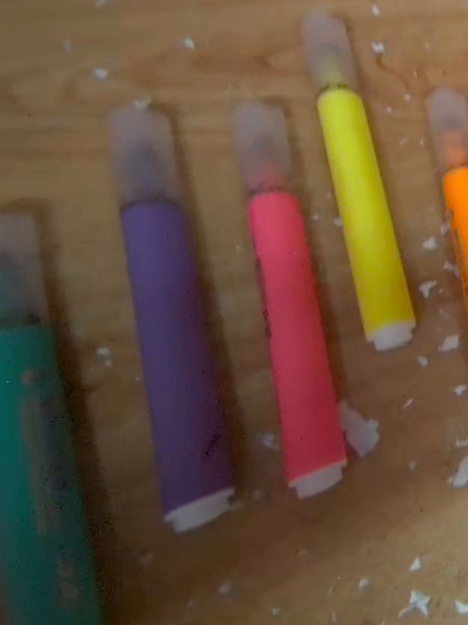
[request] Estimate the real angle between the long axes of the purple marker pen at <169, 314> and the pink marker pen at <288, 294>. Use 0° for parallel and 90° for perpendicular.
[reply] 2°.
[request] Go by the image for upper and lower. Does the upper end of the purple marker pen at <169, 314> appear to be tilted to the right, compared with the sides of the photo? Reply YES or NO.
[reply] NO
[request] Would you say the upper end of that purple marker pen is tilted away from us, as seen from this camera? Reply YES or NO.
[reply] YES
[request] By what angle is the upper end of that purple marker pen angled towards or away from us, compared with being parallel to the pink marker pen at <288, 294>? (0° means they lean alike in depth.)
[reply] Away by 2°.
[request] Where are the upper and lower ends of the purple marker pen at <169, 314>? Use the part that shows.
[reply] <140, 108> and <199, 526>
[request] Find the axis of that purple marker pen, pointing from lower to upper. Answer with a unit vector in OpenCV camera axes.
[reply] (-0.19, -0.94, 0.29)
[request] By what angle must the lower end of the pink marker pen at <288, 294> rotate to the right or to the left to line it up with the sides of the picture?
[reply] Turn it left by 10°.
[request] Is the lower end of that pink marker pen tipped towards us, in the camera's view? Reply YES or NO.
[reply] YES
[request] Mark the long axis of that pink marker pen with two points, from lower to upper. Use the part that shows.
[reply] <323, 491> and <254, 101>
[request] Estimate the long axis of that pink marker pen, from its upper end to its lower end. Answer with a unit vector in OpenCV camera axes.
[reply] (0.18, 0.95, -0.27)
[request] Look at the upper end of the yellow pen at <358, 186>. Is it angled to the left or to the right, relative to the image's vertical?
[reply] Left.
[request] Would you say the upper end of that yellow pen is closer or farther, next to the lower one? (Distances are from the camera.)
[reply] Farther.
